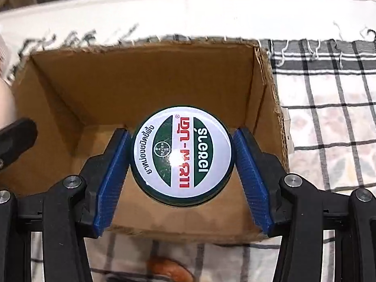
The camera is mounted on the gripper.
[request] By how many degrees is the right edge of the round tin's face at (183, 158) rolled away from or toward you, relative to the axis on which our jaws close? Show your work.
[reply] Normal (right, down, forward): x=0.02, y=-0.33, z=-0.94
Line between the fingertips: x=1.00, y=0.00, z=0.03
Result: 0 deg.
